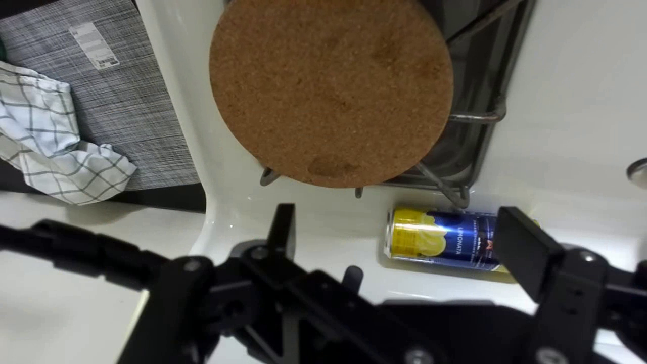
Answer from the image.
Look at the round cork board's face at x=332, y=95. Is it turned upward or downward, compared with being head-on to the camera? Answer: Down
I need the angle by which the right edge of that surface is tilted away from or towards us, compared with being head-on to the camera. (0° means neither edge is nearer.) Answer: 10 degrees towards
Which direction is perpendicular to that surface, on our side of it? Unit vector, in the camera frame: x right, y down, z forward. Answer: x=-0.16, y=0.67, z=-0.72
